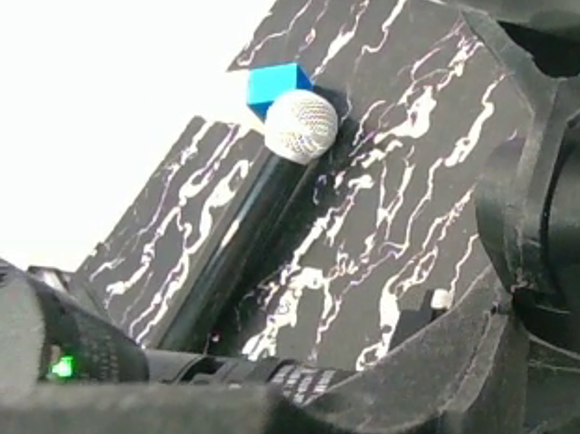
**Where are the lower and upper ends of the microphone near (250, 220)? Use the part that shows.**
(173, 355) and (322, 97)

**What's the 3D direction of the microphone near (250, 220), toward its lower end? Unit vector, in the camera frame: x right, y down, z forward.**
(-0.46, 0.86, 0.21)

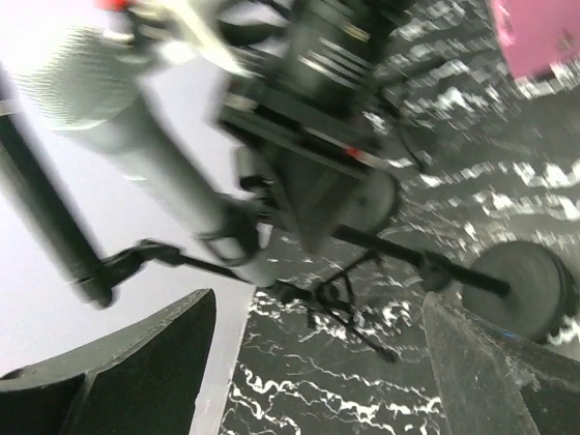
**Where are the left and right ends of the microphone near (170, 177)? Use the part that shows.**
(31, 43) and (276, 279)

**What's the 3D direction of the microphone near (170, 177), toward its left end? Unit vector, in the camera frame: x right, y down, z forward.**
(-0.37, -0.51, -0.77)

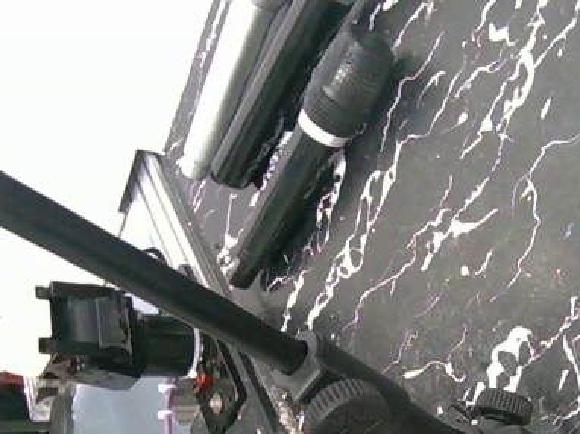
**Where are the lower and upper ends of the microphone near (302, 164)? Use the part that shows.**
(236, 286) and (375, 32)

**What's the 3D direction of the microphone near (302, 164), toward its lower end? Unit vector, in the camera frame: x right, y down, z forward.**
(-0.41, 0.70, 0.58)

